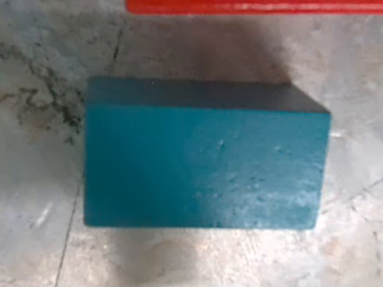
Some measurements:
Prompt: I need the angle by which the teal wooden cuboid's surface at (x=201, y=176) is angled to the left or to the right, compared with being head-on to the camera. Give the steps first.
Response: Normal (right, down, forward): (0.14, 0.30, -0.94)
Result: right by 10°

